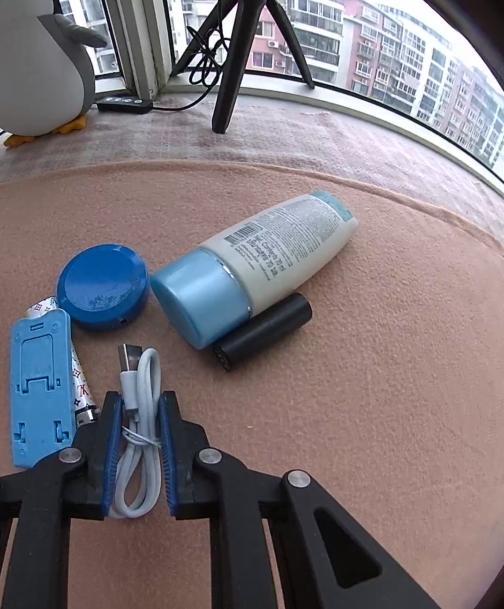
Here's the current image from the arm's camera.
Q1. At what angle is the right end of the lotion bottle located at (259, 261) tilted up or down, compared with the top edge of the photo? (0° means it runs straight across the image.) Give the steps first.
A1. Ends: right (346, 202); left (169, 319)
Result: 33 deg up

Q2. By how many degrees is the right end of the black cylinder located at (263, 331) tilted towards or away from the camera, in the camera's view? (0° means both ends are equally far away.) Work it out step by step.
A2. Ends: right (308, 301); left (218, 359)
Axis, left to right (right, down, forward): x=0.78, y=-0.46, z=0.42
Result: 25 deg away from the camera

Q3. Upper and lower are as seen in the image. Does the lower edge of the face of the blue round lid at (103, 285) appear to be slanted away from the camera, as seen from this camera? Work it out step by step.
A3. Normal (right, down, forward): x=0.20, y=-0.46, z=-0.86
Result: nope

